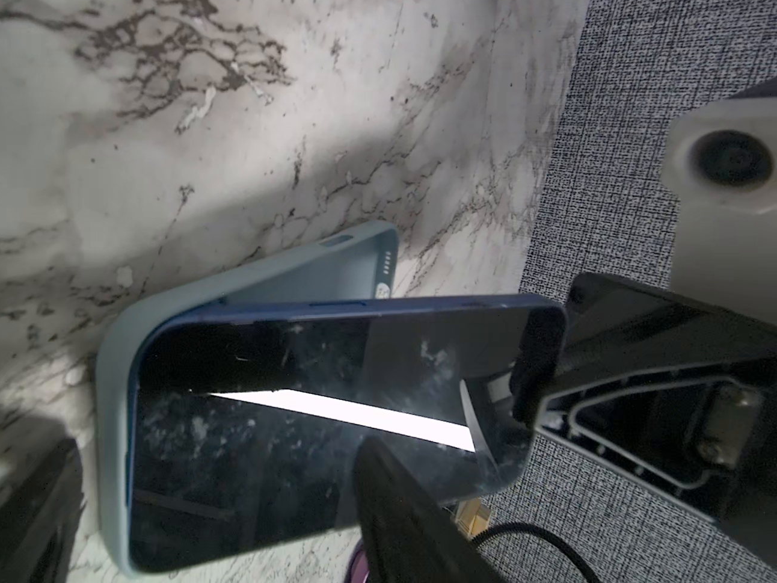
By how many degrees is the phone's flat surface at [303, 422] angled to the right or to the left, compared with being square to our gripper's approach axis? 21 degrees right
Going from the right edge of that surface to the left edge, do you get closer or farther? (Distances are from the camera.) closer
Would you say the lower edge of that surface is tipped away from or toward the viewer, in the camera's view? away
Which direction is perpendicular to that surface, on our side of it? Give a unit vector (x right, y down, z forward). x=0.68, y=0.32, z=-0.66
